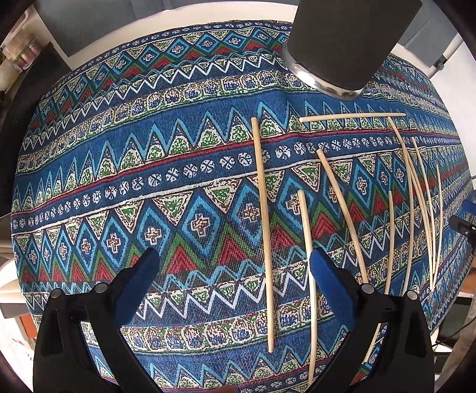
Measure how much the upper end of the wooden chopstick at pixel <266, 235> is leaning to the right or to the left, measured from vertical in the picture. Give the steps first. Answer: Ends: upper <253, 117>; lower <270, 352>
Result: 4 degrees left.
